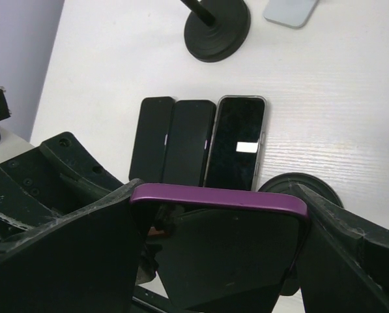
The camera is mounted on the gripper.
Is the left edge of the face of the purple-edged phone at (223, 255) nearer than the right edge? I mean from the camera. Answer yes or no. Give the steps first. Normal (right, down, forward): x=-0.17, y=0.63, z=-0.76
Result: No.
